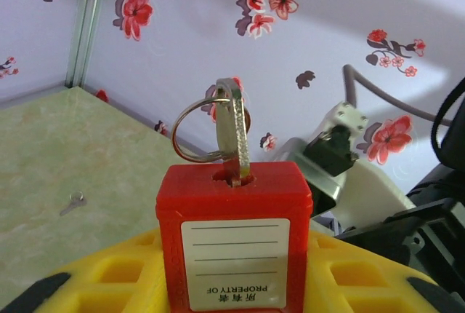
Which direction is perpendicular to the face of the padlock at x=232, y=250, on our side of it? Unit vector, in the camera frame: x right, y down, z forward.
x=0.02, y=0.34, z=-0.94
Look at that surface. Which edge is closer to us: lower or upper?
upper
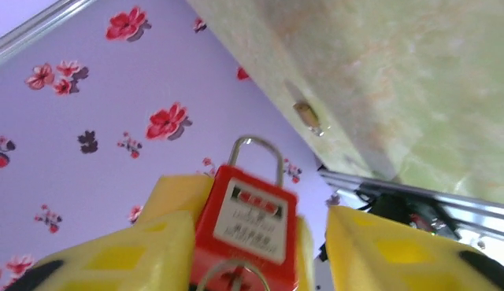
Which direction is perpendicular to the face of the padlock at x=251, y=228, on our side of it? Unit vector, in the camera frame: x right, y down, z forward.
x=0.39, y=-0.71, z=-0.58
